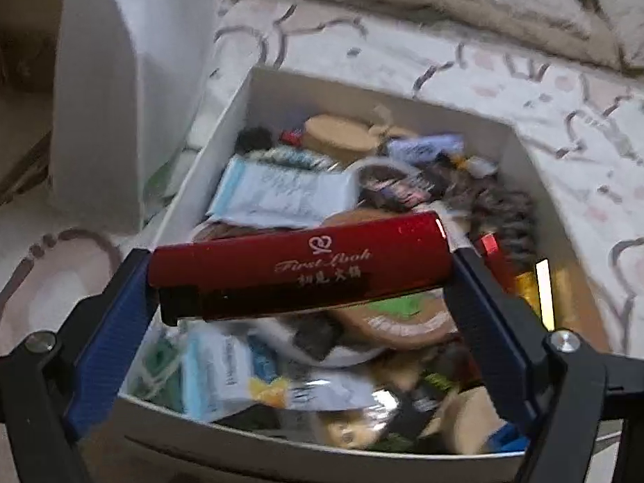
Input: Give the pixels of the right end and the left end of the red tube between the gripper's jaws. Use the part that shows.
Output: column 448, row 248 and column 149, row 287
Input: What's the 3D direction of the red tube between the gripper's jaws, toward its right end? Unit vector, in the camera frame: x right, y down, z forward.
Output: [0.99, -0.14, 0.07]
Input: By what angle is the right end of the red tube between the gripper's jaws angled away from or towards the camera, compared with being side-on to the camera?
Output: 1° away
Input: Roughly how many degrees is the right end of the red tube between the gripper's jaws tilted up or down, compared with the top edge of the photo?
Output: 7° up
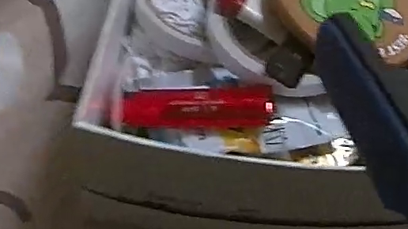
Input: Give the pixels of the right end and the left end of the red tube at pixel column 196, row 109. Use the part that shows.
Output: column 274, row 105 and column 119, row 108
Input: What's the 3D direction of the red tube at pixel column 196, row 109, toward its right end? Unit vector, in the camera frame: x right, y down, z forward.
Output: [0.99, -0.01, -0.15]
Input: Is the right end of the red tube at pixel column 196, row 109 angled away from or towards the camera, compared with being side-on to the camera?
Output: towards
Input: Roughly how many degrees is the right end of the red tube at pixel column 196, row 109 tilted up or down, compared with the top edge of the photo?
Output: 1° up
